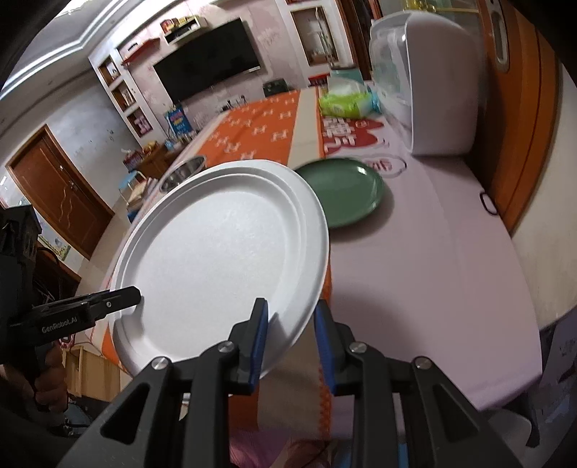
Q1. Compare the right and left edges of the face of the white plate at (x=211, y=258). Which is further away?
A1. left

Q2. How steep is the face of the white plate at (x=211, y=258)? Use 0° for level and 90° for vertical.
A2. 8 deg

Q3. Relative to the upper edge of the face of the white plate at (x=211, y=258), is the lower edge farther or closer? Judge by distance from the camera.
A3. closer

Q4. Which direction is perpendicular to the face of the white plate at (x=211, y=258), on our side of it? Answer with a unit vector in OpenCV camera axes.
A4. [-0.31, -0.50, -0.81]

